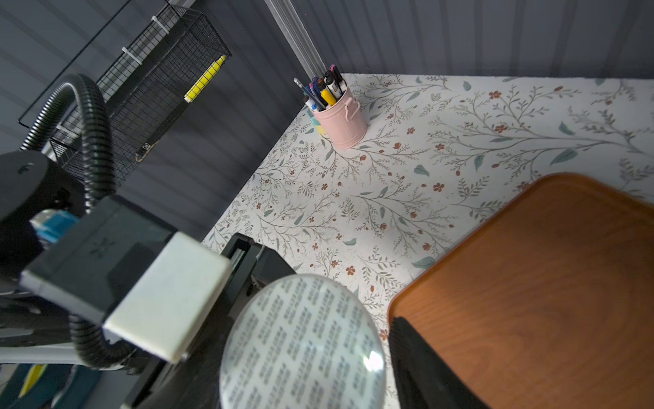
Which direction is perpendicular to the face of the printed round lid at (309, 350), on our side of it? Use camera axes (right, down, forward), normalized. [0.11, -0.50, -0.86]
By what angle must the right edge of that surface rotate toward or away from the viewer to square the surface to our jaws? Turn it toward the viewer by 4°.
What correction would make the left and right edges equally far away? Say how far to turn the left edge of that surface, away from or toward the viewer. Turn it away from the viewer by 3°.
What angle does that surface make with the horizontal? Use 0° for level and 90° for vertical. 36°.
